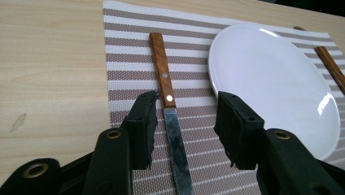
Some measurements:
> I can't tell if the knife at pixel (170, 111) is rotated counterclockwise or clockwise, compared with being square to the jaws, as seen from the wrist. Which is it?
counterclockwise
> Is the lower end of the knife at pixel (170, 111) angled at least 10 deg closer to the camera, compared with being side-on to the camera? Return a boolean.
true
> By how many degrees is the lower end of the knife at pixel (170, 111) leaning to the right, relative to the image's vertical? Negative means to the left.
11
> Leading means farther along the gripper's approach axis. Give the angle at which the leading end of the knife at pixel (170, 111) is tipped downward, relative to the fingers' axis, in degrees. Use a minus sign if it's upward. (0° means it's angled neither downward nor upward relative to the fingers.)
-51
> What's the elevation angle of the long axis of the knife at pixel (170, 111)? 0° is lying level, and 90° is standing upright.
2 deg
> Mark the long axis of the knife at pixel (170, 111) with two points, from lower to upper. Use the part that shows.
(186, 194) and (154, 32)
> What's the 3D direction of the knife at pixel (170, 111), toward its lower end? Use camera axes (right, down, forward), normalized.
[0.19, 0.92, -0.35]
